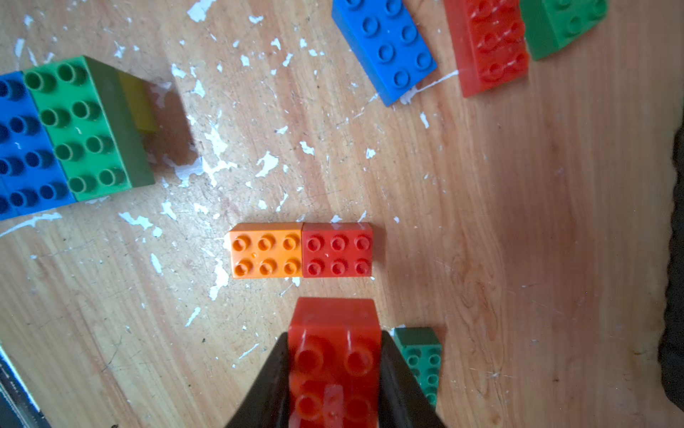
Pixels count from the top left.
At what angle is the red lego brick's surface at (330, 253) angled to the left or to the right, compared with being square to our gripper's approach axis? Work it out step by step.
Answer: Normal (right, down, forward): x=0.07, y=0.20, z=-0.98
Fingers: x=-0.02, y=-0.46, z=0.89
Result: 3 deg right
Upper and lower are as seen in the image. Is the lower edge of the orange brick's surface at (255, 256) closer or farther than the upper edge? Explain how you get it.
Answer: Normal (right, down, forward): x=0.09, y=0.17, z=-0.98
Result: farther
